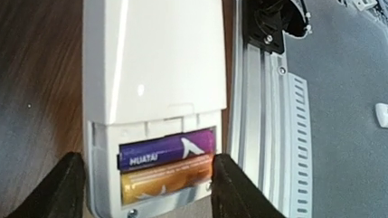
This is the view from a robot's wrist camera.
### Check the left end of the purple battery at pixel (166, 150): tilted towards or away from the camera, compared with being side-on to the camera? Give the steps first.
Ends: left (117, 159); right (215, 140)
Axis, right to left (right, down, forward): (-0.72, 0.08, -0.69)
Result: towards

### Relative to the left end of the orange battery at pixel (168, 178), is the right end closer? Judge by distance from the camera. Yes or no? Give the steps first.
Ends: right (216, 164); left (119, 190)
Axis, left to right (right, down, forward): (0.72, -0.09, 0.69)
Result: no

